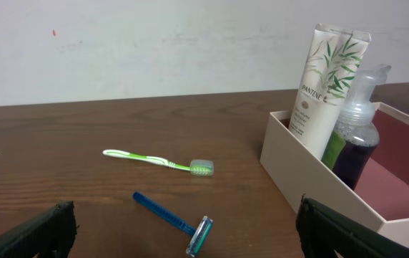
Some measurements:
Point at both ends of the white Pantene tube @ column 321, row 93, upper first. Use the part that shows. column 342, row 24 and column 303, row 154
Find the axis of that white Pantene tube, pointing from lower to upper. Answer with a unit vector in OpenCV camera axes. x=0.09, y=-0.92, z=-0.39
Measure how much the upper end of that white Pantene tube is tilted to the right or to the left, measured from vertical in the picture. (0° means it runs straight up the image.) 16 degrees to the right
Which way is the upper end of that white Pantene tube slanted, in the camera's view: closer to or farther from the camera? closer to the camera
